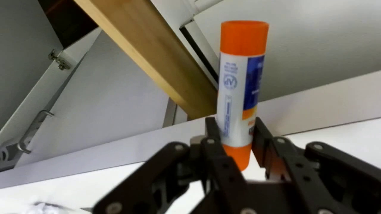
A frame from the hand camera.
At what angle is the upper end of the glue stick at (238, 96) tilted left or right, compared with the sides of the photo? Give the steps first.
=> Ends: upper (242, 20); lower (234, 169)
Result: 3° right
